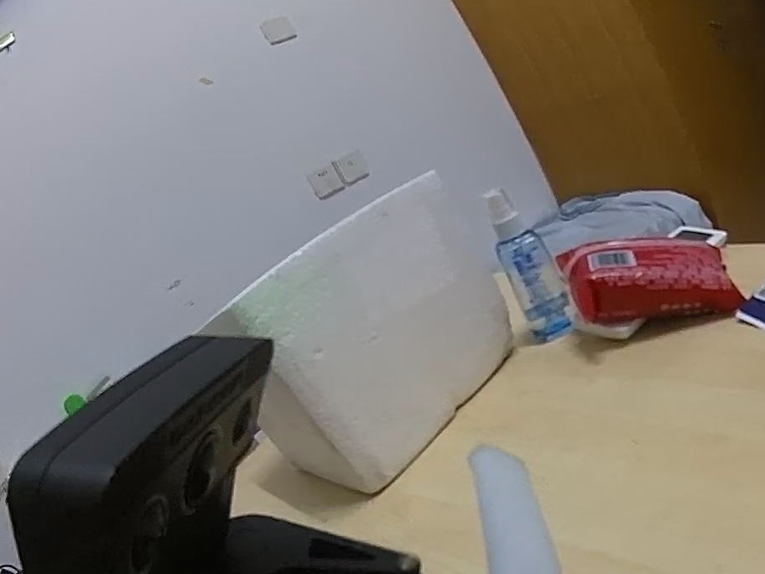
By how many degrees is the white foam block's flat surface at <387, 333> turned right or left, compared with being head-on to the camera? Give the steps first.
Normal (right, down, forward): [0.50, -0.14, -0.85]
Result: 31° right
